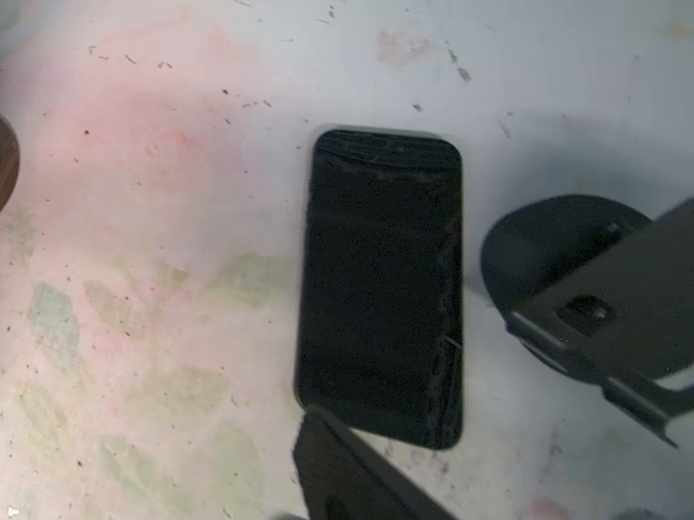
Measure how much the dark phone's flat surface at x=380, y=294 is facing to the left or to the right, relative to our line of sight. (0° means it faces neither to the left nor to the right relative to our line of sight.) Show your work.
Normal (right, down, forward): (0.25, -0.19, -0.95)
Result: Right by 18 deg.

